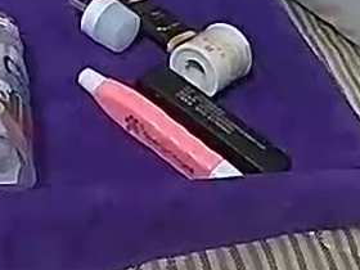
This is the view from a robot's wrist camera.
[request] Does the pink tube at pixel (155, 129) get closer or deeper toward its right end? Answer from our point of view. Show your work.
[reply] Ends: right (231, 186); left (78, 74)
Axis, left to right (right, down, forward): x=0.78, y=0.57, z=-0.26
Result: Closer
